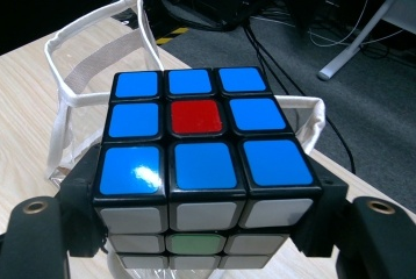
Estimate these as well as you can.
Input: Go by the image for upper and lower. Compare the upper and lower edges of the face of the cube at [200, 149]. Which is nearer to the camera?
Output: lower
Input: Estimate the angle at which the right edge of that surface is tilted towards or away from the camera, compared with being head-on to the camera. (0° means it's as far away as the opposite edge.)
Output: 5 degrees away
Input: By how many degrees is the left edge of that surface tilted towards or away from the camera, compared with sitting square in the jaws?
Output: 2 degrees away
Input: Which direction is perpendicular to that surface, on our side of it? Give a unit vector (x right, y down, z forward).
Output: x=0.09, y=-0.63, z=-0.77
